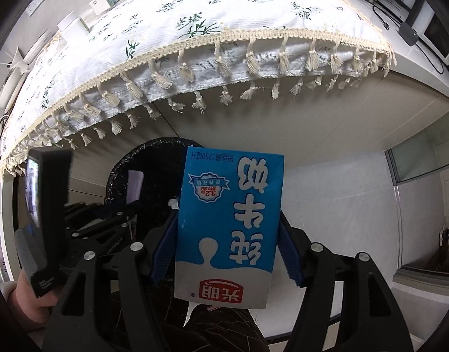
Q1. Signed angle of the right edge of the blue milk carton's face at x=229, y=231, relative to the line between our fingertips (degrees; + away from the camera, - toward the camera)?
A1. -2

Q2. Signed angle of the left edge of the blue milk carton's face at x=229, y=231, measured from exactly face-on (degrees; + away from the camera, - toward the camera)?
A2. 2

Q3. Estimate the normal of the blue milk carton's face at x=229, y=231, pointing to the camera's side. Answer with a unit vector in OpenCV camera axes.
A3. (-0.06, -0.16, -0.99)

